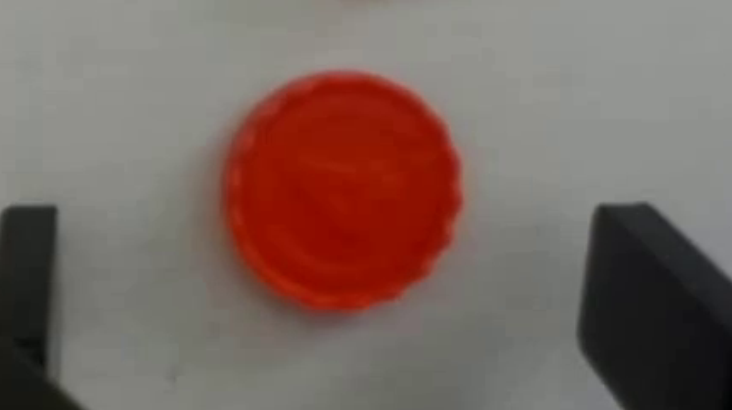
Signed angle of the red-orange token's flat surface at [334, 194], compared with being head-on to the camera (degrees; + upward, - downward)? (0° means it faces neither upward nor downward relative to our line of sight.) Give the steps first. Normal (right, down, forward): x=0.29, y=0.16, z=-0.94
Result: -9
